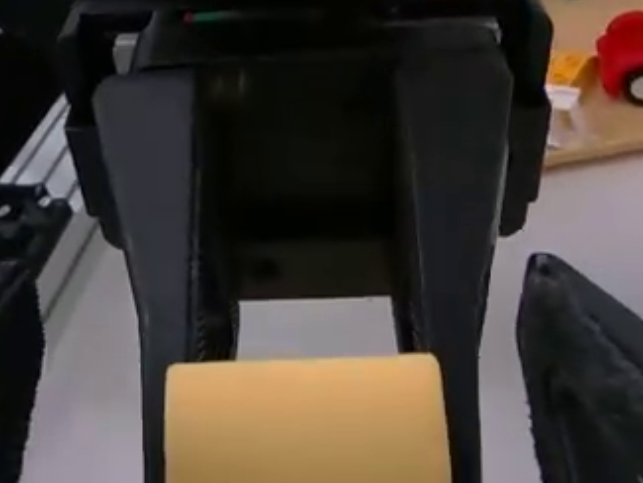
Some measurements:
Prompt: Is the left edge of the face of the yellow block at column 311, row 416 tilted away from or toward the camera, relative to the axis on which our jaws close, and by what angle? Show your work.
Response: Normal (right, down, forward): (-0.01, -0.19, -0.98)
Line between the fingertips: (1.00, -0.02, 0.05)
Result: away from the camera by 3°

